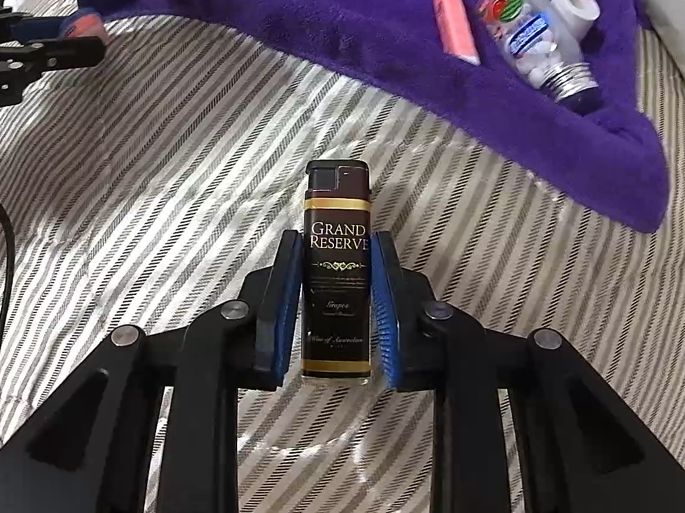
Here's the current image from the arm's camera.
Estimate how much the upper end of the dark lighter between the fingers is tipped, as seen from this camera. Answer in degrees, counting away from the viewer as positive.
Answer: 7
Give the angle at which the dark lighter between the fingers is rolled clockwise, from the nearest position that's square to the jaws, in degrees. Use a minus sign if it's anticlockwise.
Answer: -1
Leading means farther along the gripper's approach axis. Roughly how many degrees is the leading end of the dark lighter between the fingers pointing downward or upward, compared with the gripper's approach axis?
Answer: Up by 49°
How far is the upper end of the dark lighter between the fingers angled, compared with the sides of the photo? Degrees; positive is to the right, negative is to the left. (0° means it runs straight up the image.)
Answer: -1
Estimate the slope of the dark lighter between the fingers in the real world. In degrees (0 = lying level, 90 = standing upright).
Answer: 2°
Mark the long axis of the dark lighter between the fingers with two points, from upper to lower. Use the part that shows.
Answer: (334, 159) and (338, 384)
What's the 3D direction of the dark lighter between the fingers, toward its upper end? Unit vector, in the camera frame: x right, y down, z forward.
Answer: (-0.02, -0.99, 0.15)
